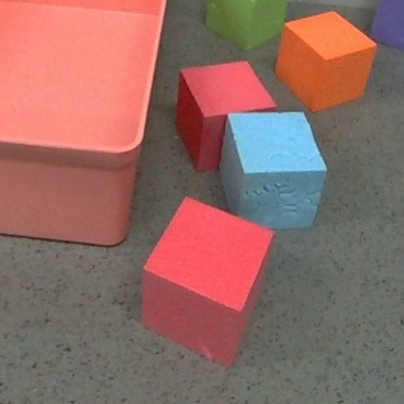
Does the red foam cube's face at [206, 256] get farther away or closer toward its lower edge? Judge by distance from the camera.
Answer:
closer
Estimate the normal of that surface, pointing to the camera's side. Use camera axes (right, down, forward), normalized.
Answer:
(0.07, -0.67, -0.74)
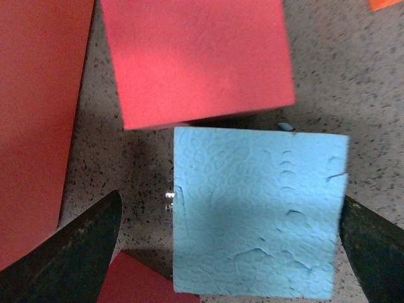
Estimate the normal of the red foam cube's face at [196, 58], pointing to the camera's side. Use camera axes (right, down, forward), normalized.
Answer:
(-0.02, 0.08, -1.00)
